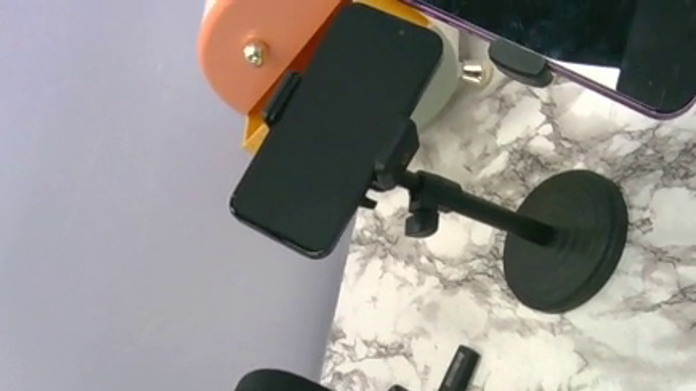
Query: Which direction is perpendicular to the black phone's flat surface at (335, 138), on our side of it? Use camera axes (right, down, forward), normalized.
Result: x=-0.24, y=-0.37, z=-0.90
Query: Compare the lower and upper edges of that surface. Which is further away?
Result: upper
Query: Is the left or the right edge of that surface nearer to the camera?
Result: right
